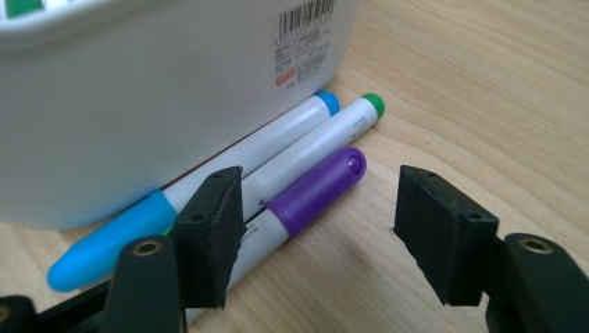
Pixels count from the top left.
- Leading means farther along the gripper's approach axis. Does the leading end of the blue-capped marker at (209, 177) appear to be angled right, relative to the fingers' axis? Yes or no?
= yes
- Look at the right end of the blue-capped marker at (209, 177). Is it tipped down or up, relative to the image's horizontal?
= up
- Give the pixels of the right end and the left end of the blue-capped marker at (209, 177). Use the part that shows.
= (335, 97) and (45, 280)
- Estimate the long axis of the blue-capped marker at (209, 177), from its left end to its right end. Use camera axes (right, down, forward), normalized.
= [0.77, -0.53, 0.34]
